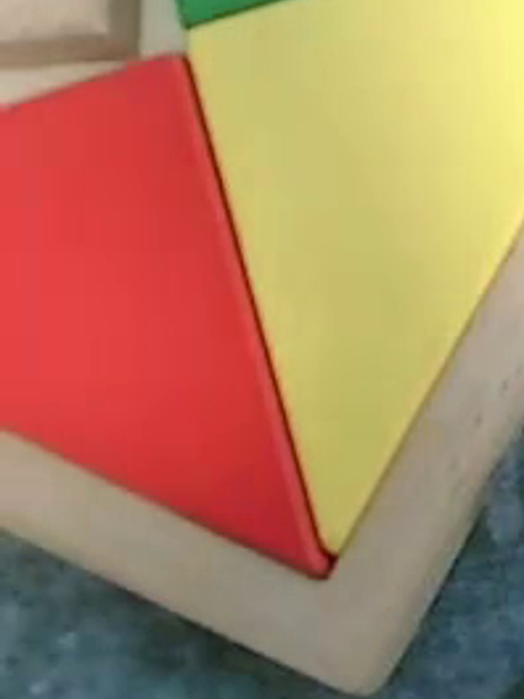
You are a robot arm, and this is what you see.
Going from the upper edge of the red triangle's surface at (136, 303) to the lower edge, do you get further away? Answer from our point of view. no
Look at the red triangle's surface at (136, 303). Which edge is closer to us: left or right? right
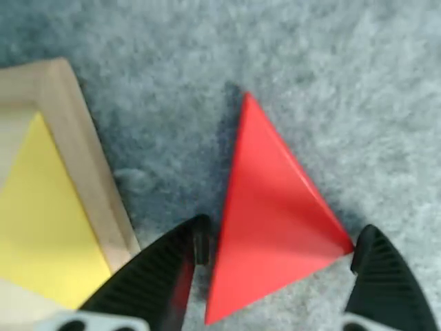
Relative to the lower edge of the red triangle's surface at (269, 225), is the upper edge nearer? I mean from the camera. yes
